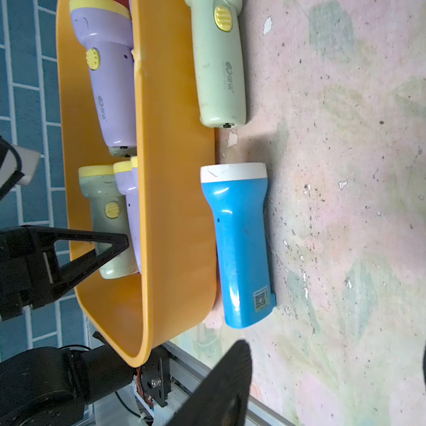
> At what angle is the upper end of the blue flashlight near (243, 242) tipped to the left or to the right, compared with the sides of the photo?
7 deg to the left
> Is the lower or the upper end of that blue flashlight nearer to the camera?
The upper end
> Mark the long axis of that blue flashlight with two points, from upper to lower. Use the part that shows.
(233, 163) and (253, 325)
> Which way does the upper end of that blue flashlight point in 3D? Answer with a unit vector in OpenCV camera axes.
[-0.14, -0.97, -0.18]
